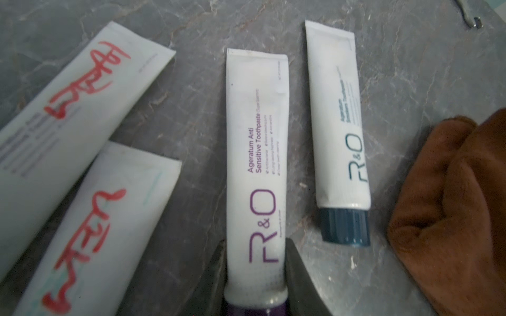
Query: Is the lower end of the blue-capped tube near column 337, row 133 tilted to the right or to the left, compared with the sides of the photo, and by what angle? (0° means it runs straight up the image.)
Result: 4° to the right.
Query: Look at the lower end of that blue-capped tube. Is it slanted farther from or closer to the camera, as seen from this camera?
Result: Closer to the camera.
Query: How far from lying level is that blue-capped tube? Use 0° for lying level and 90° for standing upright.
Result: 4°.
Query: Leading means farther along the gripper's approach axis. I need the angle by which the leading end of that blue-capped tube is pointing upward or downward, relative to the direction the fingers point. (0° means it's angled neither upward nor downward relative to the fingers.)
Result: 45° upward.
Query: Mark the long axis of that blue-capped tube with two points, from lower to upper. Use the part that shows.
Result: column 346, row 245 and column 327, row 12
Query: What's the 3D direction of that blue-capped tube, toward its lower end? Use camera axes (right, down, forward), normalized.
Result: [-0.07, 0.95, -0.29]
